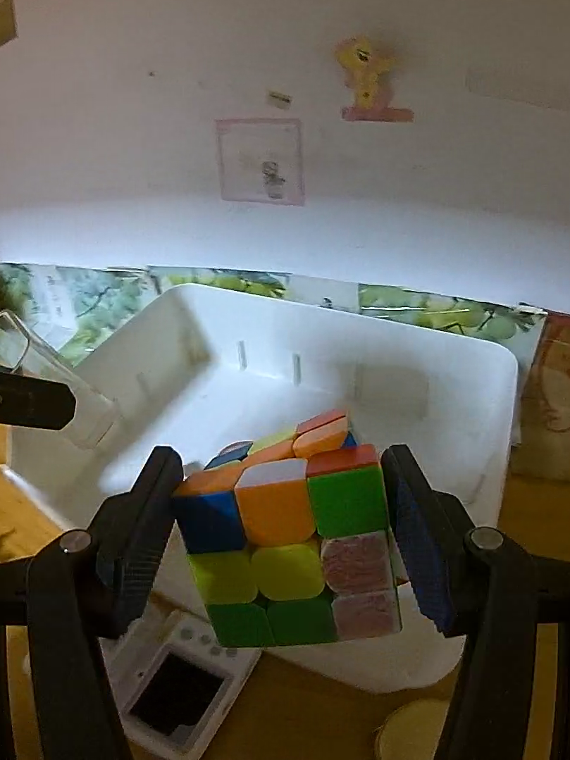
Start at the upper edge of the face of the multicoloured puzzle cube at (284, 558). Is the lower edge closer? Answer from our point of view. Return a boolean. False
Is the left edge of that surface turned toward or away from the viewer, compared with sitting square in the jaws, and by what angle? Away from the viewer by 7 degrees
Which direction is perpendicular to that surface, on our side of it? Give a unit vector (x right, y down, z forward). [-0.11, 0.18, -0.98]
